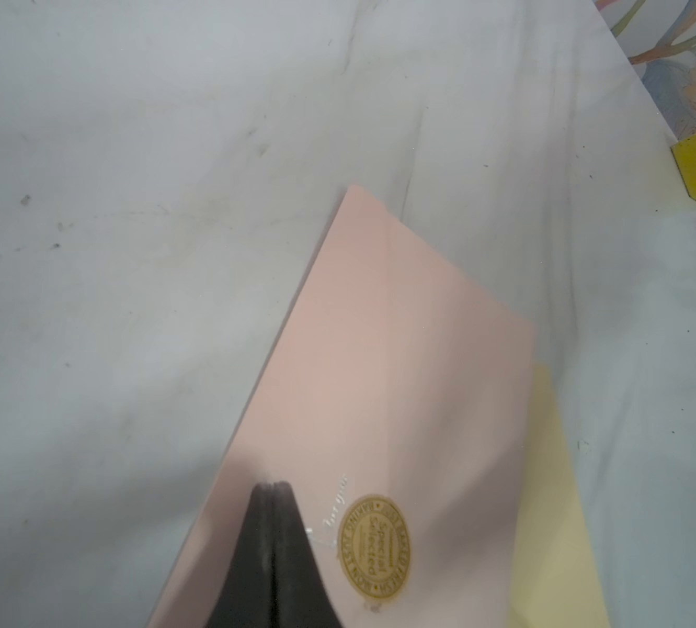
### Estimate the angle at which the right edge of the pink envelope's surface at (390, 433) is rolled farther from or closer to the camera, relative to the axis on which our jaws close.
Farther by 24°

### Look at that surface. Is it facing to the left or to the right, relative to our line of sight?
Right

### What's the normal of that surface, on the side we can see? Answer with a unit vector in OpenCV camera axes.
(0.58, -0.25, -0.78)

